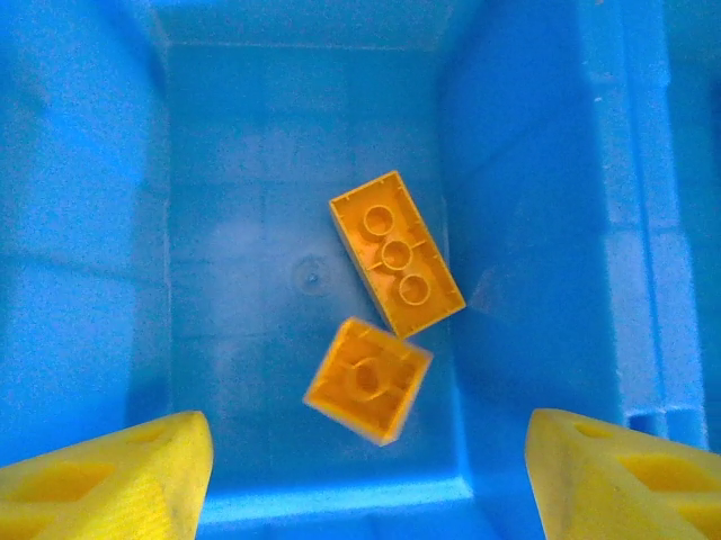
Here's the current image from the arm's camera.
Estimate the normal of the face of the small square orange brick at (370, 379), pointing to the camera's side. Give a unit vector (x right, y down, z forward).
x=0.01, y=-0.30, z=-0.95
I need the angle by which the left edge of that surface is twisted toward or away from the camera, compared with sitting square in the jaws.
1° toward
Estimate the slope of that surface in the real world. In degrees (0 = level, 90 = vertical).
14°
